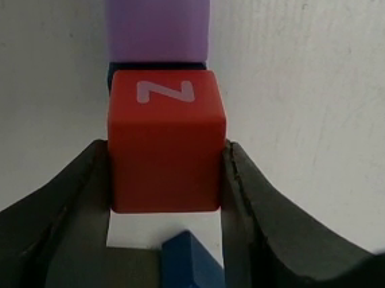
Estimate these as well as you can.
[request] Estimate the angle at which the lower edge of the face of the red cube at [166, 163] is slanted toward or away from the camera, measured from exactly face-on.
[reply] 32 degrees away from the camera.
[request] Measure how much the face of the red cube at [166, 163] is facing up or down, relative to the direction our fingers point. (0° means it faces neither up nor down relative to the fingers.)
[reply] 26 degrees up.
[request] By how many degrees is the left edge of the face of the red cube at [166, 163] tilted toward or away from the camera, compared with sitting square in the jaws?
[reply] 4 degrees toward the camera.
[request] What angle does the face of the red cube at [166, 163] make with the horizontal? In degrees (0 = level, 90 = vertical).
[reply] 4 degrees.
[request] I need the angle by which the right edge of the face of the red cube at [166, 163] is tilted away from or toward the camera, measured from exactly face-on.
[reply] 2 degrees away from the camera.
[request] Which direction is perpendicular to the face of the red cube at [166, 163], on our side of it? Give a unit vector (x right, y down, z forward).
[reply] (0.07, 0.50, -0.86)
